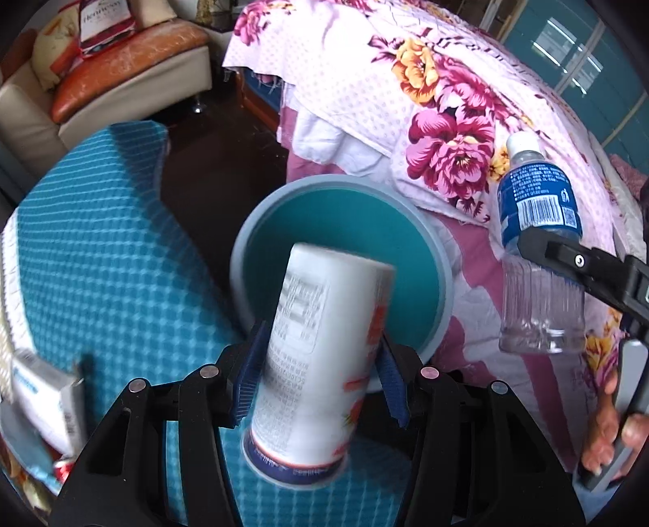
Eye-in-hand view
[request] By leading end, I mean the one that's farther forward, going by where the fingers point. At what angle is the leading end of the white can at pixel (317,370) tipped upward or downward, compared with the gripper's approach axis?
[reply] up by 65 deg
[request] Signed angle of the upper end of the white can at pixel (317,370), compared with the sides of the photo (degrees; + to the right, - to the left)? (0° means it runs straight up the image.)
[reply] 14
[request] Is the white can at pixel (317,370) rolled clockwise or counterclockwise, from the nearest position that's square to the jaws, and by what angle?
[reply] CW by 14 deg
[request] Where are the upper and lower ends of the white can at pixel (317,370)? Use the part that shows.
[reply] (344,252) and (287,485)
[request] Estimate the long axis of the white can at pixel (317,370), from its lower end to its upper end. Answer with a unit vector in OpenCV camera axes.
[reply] x=0.22, y=-0.96, z=0.17
